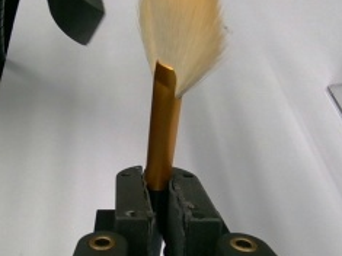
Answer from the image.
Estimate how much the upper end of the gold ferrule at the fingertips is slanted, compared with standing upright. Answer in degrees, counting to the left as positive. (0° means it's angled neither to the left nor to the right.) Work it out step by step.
Ends: upper (168,62); lower (158,190)
Axis, lower to upper (right, down, forward): (0.07, -0.94, -0.34)
Up: (0.03, -0.68, -0.73)
Result: -3
